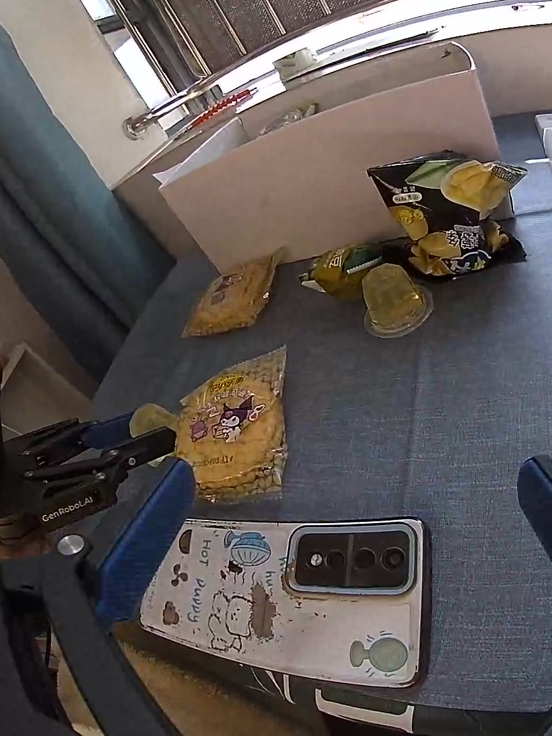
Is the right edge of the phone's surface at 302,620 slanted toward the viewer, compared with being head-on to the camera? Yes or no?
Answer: Yes.
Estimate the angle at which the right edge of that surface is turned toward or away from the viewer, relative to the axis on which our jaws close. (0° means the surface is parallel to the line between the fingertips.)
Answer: 23° toward.
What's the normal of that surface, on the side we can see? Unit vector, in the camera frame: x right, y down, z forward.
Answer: x=-0.51, y=-0.58, z=-0.64
